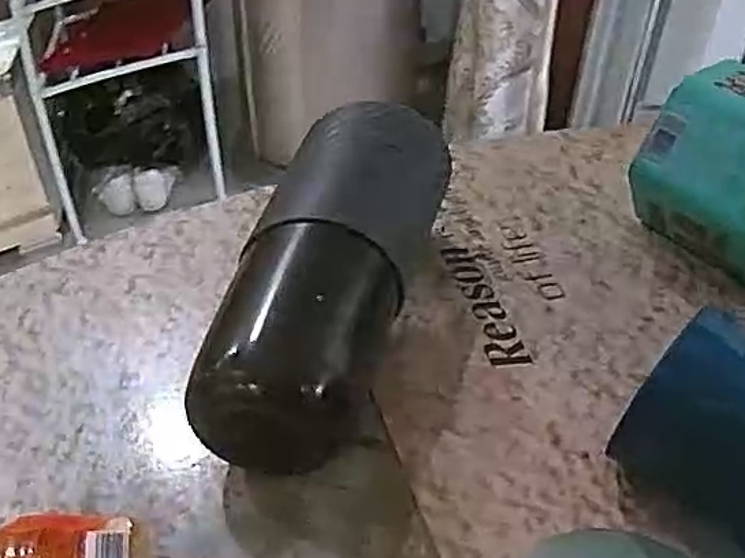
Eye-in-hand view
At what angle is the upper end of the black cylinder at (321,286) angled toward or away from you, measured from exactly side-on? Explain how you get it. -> Ends: upper (411,110); lower (244,468)
Axis, lower to upper (right, down, forward): x=0.30, y=-0.74, z=0.60
Result: Away by 37°.
